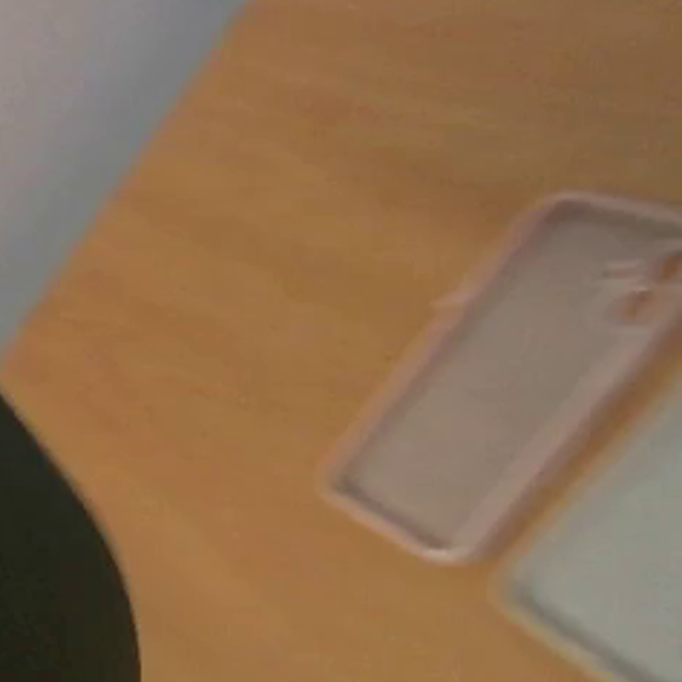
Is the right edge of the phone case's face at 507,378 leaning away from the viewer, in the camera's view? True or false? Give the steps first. Normal (right, down, forward): (-0.54, -0.46, -0.71)
Result: False.
